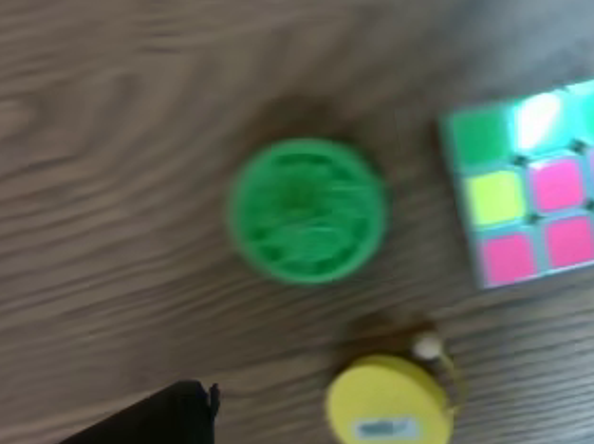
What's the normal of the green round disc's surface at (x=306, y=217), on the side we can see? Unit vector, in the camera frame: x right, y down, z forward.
(-0.26, 0.20, -0.94)
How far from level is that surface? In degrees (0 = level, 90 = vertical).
1 deg
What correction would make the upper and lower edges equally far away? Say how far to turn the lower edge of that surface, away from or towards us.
turn it towards us by 11 deg
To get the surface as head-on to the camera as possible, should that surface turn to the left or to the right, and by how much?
turn it to the right by 15 deg
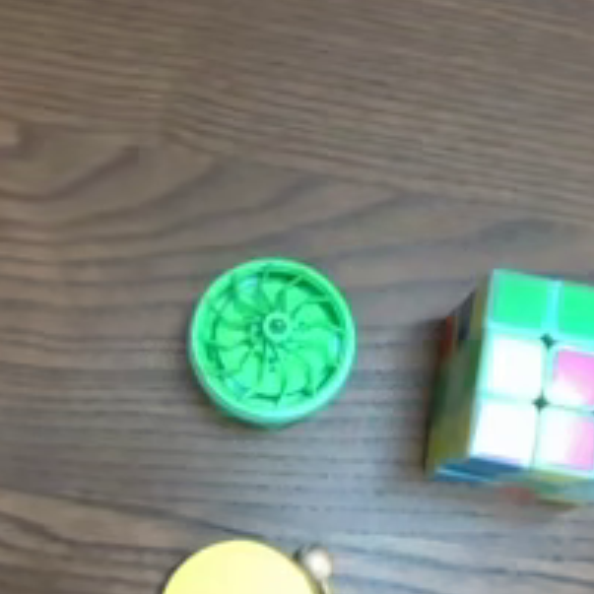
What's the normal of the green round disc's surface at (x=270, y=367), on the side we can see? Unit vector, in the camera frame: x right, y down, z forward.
(0.10, -0.29, -0.95)
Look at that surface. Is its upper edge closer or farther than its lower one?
farther
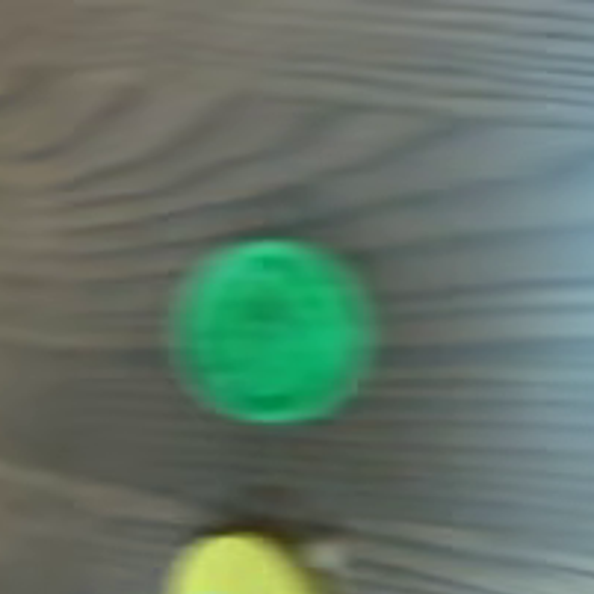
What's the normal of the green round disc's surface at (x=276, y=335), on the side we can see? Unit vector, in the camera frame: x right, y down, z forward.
(-0.12, 0.02, -0.99)
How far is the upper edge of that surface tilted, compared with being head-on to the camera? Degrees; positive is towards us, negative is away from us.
3
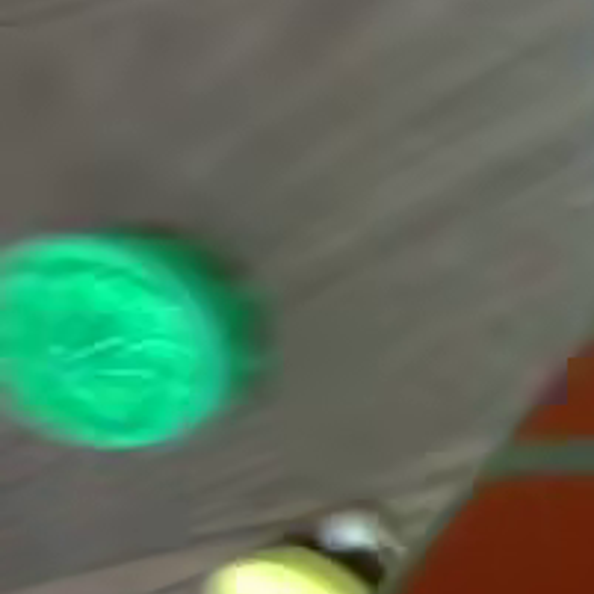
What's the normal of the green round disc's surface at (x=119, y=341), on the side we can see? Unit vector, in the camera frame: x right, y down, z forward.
(-0.51, 0.22, -0.83)
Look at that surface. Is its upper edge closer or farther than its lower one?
closer
